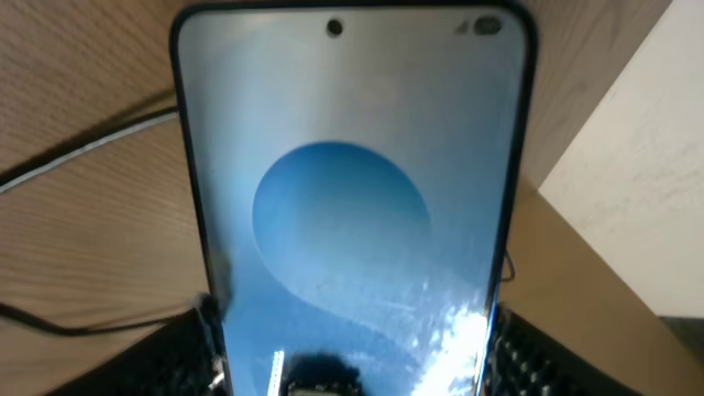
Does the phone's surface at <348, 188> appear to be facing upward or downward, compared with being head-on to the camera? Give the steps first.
Normal (right, down, forward): (-0.09, 0.37, -0.92)
Result: downward
